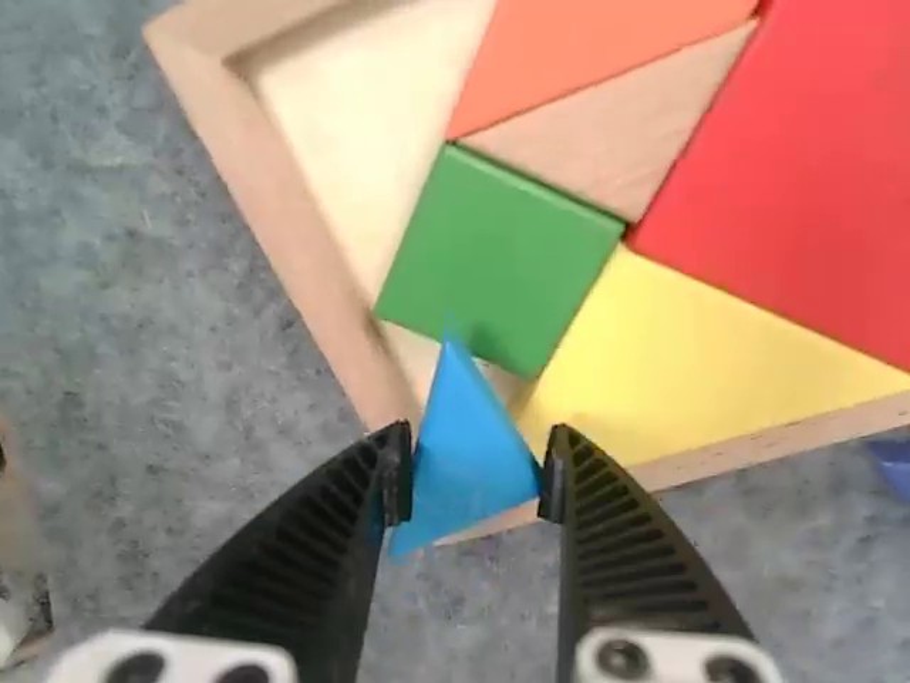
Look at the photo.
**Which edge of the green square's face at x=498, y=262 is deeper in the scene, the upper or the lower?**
The lower edge

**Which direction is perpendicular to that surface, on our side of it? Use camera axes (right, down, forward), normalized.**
x=-0.08, y=0.47, z=-0.88

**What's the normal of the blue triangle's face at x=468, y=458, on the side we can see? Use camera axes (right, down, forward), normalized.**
x=-0.25, y=0.30, z=-0.92

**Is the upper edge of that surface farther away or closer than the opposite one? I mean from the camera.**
Closer

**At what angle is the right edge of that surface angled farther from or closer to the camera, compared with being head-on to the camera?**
15 deg closer to the camera

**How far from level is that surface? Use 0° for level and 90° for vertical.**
15 deg

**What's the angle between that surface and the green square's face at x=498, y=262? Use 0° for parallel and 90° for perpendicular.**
14 deg

